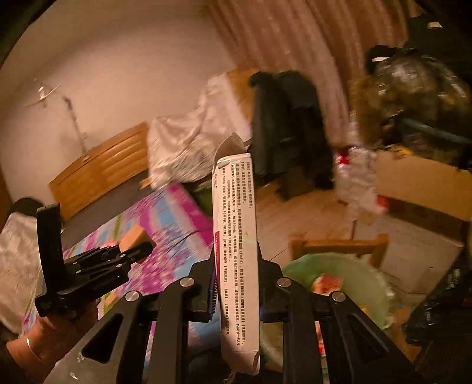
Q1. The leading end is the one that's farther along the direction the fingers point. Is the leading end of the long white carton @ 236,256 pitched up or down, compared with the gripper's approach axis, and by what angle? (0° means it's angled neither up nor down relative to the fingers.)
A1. 56° up

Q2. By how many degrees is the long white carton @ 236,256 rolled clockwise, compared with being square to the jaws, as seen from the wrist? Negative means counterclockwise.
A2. -2

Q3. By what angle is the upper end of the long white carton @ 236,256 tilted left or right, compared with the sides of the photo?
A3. 2° left

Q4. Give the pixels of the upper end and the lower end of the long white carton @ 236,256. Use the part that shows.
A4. 232,134 and 240,375

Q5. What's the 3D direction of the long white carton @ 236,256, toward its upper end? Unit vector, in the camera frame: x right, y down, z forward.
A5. (-0.03, -0.92, 0.38)

